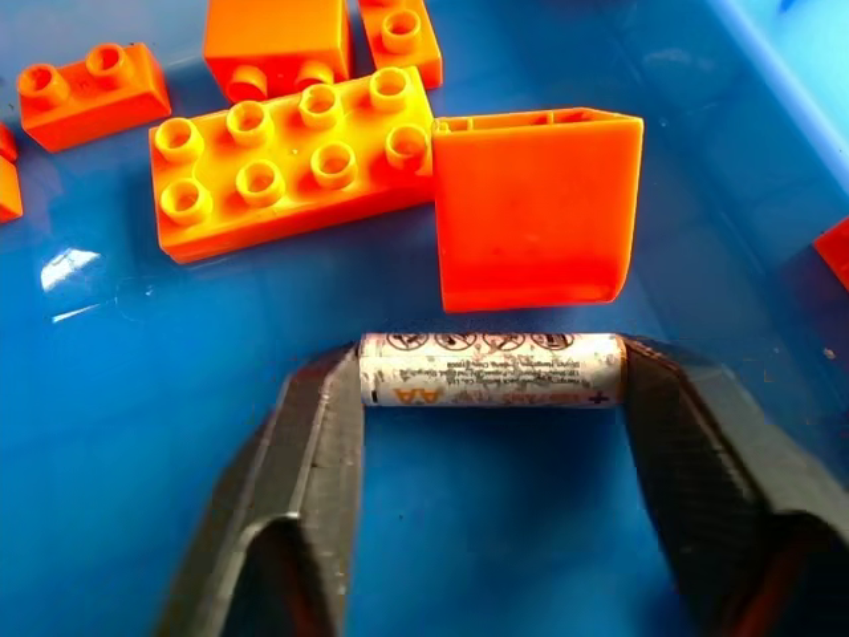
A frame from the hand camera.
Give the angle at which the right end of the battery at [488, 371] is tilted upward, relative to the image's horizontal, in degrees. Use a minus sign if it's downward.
0
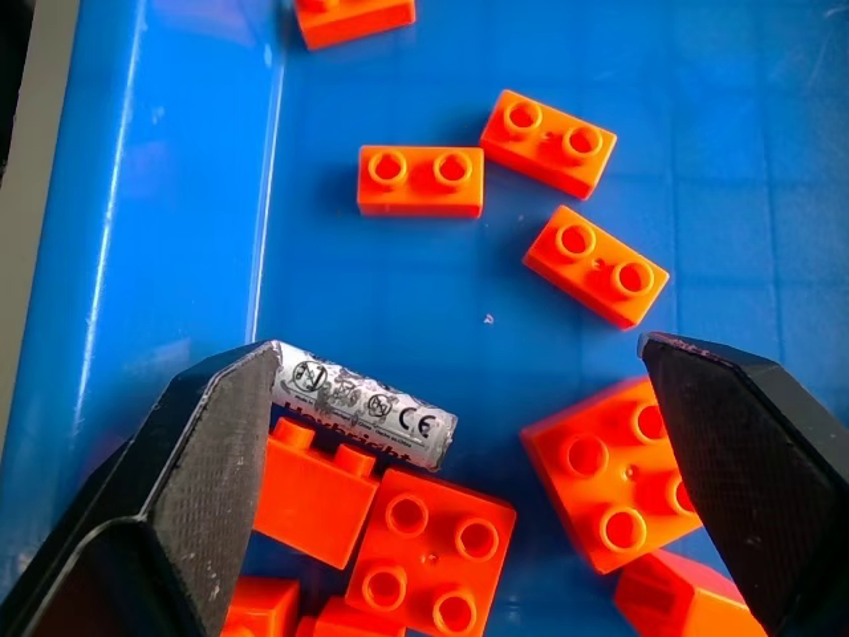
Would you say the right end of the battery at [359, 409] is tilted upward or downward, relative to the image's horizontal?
Down.
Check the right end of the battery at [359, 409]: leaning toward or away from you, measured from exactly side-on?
Toward.
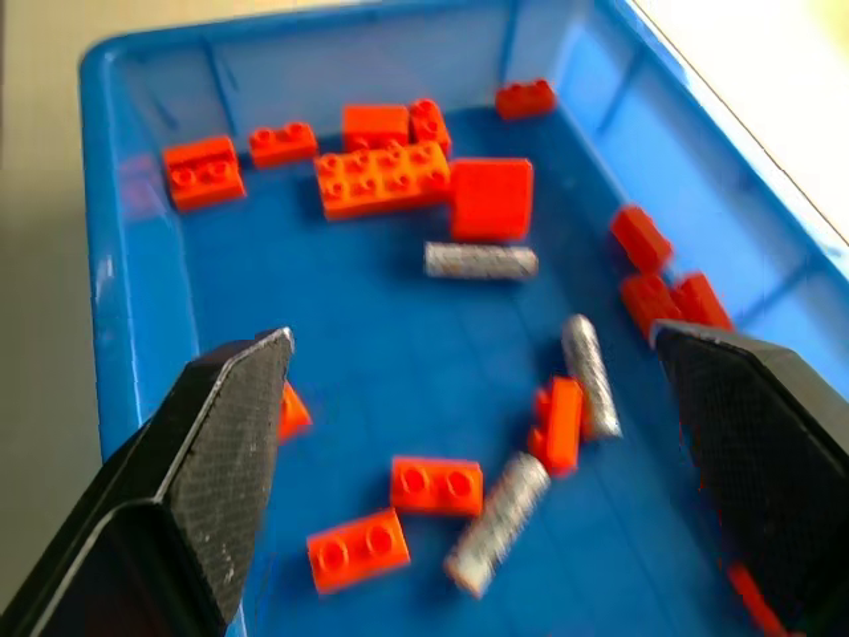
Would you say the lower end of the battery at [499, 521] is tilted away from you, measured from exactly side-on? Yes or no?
No.
